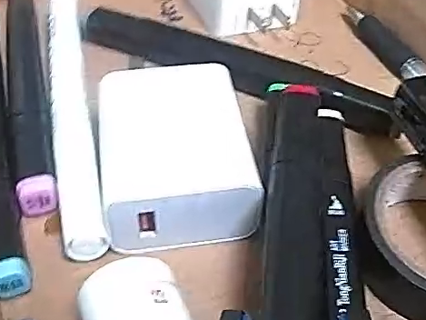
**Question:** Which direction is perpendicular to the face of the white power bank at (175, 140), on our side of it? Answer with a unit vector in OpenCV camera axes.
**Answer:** [0.03, -0.66, -0.75]

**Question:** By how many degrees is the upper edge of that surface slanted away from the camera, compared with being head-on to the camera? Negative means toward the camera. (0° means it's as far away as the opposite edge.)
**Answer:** 43

